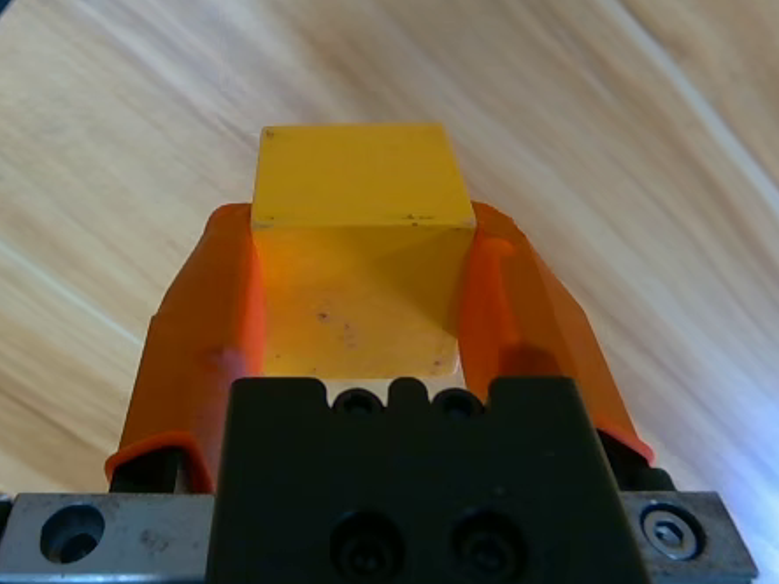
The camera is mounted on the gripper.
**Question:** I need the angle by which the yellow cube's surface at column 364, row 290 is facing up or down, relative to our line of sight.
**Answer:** down by 43°

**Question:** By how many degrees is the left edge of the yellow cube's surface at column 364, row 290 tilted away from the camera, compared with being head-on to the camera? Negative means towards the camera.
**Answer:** -3

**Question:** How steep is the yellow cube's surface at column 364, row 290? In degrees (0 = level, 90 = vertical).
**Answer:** 10°

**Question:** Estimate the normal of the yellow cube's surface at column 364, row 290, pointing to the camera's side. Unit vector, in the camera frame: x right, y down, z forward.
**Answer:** [0.06, 0.69, -0.72]

